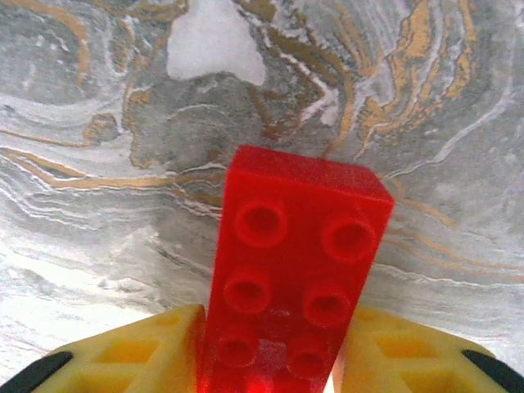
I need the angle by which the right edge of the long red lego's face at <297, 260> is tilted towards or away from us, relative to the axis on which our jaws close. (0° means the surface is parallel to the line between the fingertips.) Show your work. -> Normal (right, down, forward): [-0.07, 0.39, -0.92]
Line between the fingertips: [1.00, -0.02, -0.01]
Result: 4° towards
